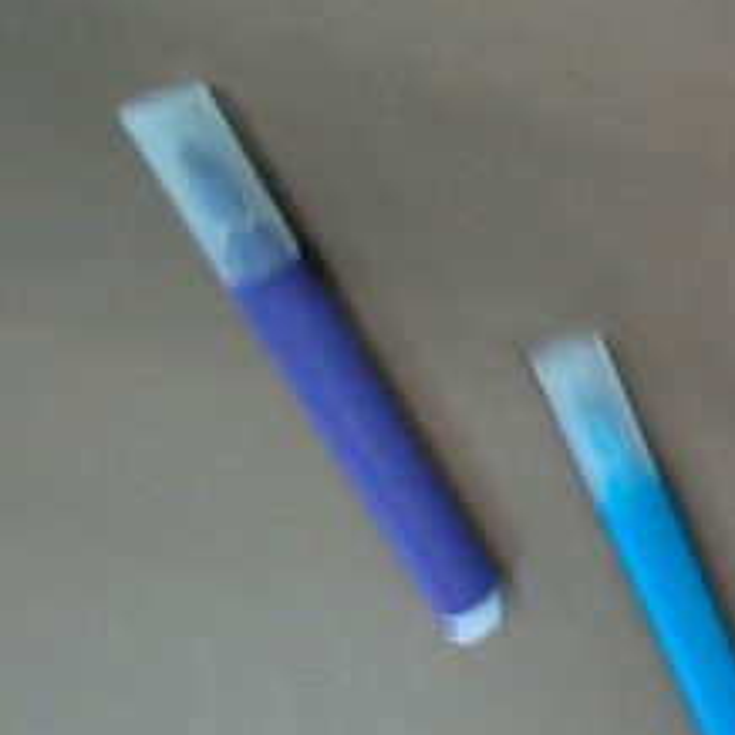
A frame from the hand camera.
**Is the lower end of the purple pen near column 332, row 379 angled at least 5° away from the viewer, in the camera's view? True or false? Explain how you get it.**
Ends: lower column 493, row 631; upper column 151, row 95
Axis, upper to lower (right, down, forward): x=0.45, y=0.84, z=0.30
Result: true

